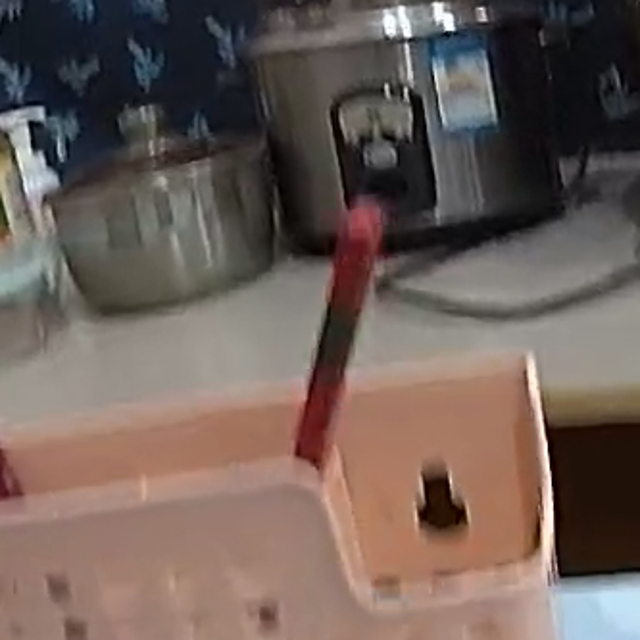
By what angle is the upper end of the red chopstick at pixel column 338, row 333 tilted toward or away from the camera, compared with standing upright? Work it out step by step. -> Ends: upper column 371, row 200; lower column 306, row 466
Axis, lower to upper (right, down, forward): [0.18, -0.80, -0.58]
Up: [-0.21, -0.94, -0.26]
Result: toward by 23°
